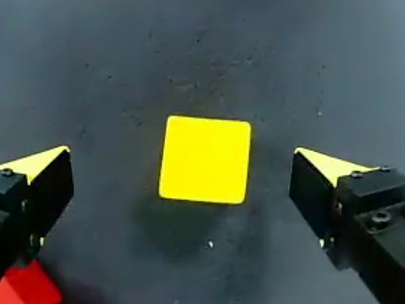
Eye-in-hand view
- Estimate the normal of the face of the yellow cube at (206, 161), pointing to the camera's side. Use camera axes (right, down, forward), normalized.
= x=0.05, y=-0.04, z=-1.00
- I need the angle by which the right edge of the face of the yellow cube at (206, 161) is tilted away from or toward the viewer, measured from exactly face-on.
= 4° away
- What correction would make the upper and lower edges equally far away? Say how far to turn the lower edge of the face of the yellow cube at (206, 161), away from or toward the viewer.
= turn it 1° away from the viewer
